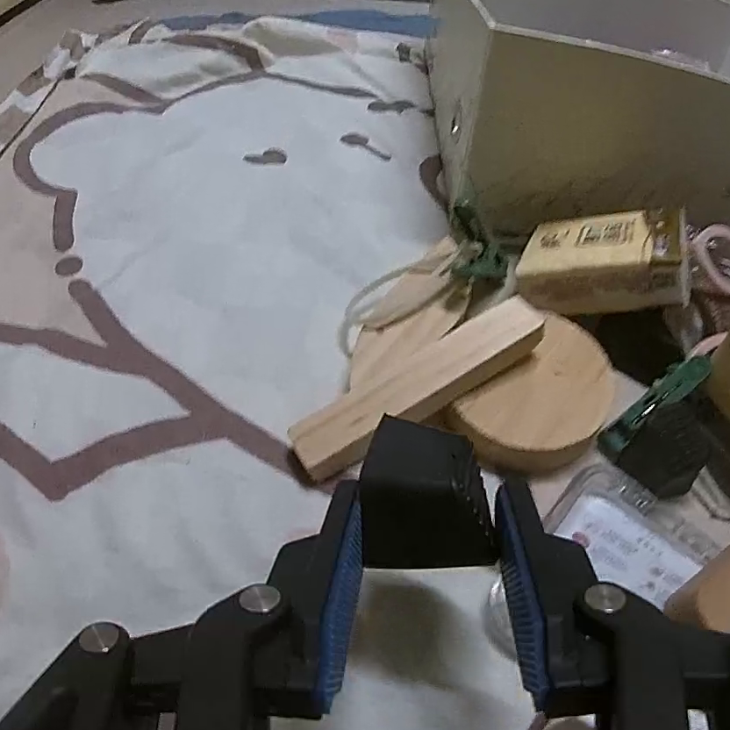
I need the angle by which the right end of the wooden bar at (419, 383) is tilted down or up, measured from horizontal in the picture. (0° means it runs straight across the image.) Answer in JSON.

{"direction": "up", "degrees": 31}

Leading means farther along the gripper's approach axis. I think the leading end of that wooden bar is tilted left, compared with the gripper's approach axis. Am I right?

no

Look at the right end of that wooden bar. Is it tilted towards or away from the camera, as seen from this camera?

away

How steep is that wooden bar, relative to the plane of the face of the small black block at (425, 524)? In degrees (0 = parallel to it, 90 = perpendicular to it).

27°

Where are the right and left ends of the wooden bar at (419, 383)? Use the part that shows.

(542, 309) and (295, 456)

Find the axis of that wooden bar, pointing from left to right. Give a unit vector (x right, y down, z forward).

[0.86, -0.49, 0.16]

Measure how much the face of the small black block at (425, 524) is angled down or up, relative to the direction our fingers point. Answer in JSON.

{"direction": "down", "degrees": 5}

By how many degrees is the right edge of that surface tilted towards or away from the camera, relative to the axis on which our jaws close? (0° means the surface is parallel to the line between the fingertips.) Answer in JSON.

{"direction": "towards", "degrees": 4}

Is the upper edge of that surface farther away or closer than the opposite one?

closer

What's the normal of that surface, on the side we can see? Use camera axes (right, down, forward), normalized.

[-0.16, 0.36, -0.92]

